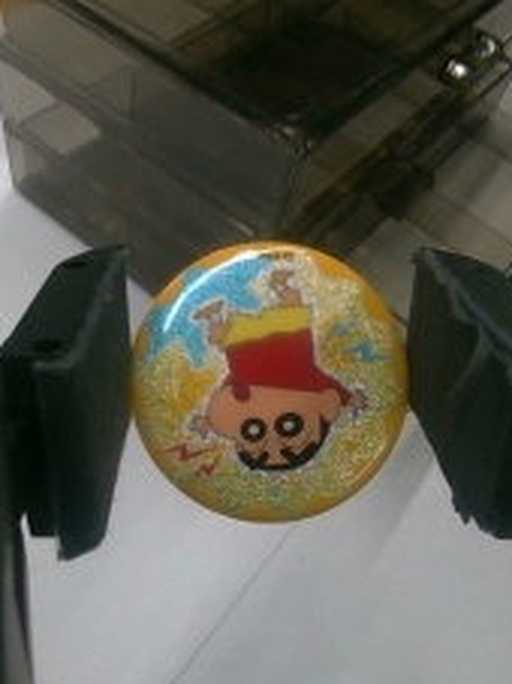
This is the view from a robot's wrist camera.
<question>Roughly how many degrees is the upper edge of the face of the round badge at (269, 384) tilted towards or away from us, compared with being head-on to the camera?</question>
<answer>0 degrees.</answer>
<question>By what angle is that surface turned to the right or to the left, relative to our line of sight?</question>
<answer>4 degrees right.</answer>
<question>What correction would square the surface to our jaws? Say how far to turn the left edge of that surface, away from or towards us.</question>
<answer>Turn it 1 degree away from us.</answer>
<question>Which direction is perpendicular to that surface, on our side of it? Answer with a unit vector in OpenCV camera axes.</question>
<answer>[0.06, -0.07, -1.00]</answer>
